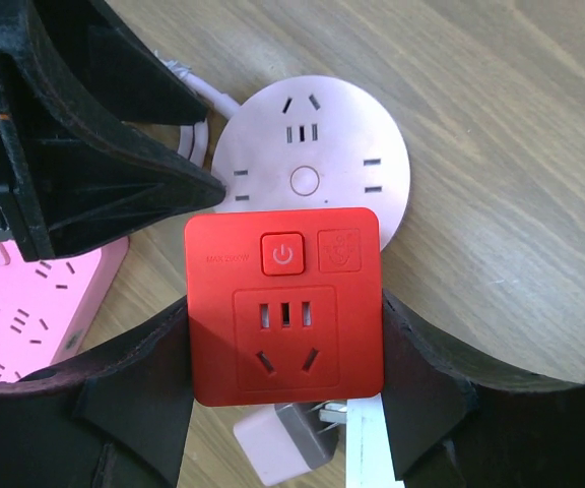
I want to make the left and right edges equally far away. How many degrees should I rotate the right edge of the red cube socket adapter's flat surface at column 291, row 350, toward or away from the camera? 0°.
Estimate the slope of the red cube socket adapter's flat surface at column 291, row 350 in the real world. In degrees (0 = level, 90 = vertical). 17°.
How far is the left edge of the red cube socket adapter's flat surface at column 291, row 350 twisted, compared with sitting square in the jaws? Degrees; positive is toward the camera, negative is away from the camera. 2
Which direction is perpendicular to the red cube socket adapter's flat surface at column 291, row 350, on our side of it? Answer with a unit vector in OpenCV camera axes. (0.00, -0.01, -1.00)
